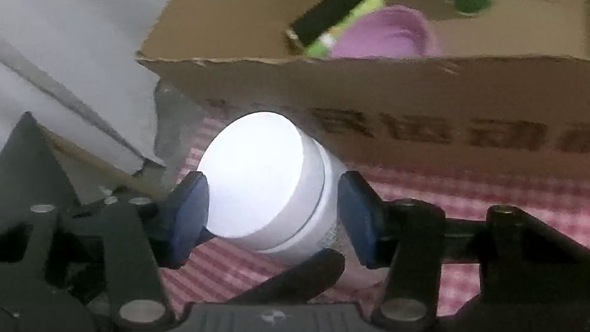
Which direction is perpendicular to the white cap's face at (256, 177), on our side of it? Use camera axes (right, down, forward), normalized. (-0.44, -0.41, -0.80)
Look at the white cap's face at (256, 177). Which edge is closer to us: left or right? right
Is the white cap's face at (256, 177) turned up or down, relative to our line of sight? up
